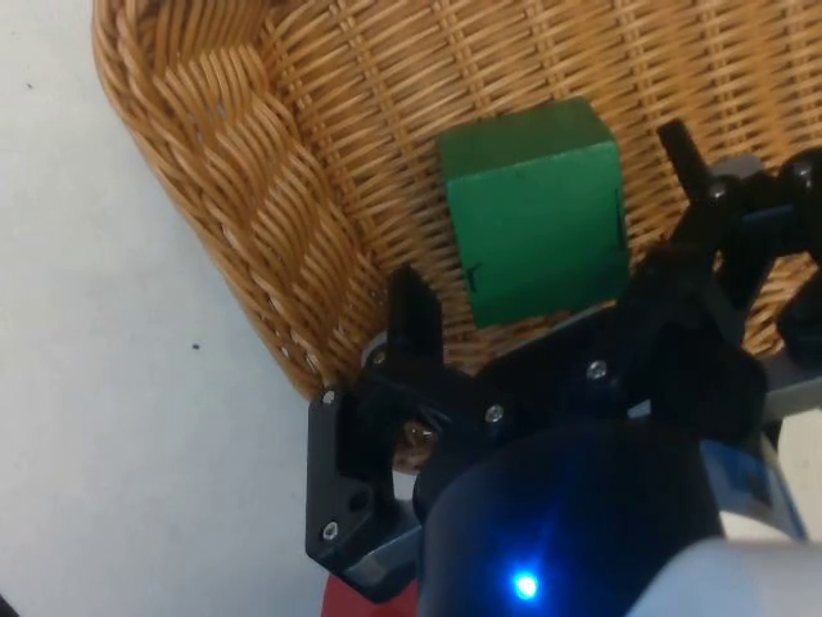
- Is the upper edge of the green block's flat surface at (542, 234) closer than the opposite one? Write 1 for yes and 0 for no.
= 1
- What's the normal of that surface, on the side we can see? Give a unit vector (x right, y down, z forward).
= x=-0.02, y=0.44, z=-0.90
